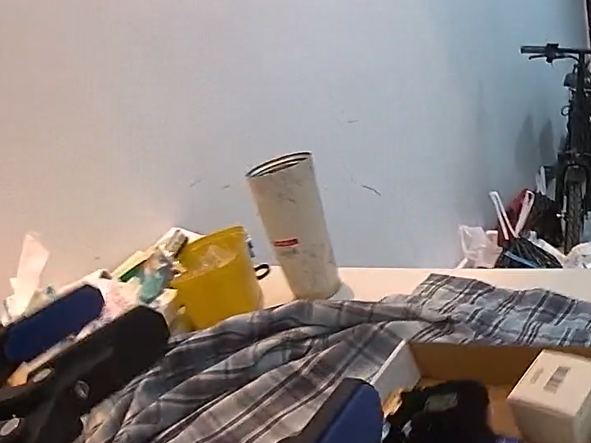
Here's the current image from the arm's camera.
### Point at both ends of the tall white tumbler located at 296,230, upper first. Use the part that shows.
276,157 and 321,302

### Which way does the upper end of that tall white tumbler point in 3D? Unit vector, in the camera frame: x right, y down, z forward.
[-0.30, -0.90, -0.31]

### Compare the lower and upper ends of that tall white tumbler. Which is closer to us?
upper

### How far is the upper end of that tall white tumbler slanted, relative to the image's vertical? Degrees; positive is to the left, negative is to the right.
17

